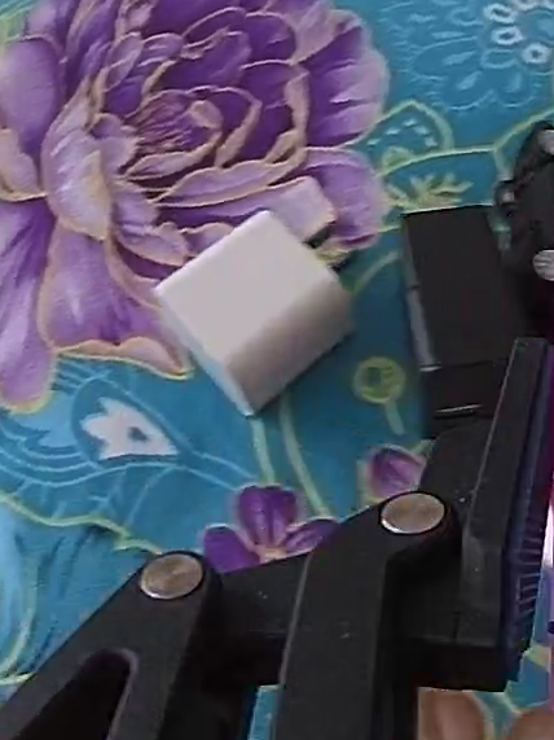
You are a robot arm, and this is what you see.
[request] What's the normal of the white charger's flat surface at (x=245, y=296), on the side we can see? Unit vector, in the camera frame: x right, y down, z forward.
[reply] x=-0.18, y=-0.46, z=-0.87
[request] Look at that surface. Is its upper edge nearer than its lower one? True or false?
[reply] false
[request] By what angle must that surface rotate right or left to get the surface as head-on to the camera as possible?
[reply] turn it right by 14°
